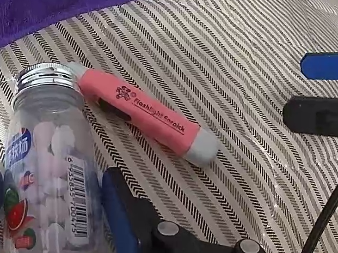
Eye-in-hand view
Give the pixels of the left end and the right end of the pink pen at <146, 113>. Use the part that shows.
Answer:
<77, 71> and <214, 157>
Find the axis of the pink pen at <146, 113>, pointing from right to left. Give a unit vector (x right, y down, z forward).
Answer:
[-0.85, -0.53, -0.03]
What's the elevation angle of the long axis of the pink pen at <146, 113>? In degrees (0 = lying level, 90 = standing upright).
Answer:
1°
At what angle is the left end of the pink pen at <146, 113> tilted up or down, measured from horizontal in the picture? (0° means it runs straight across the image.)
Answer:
32° up
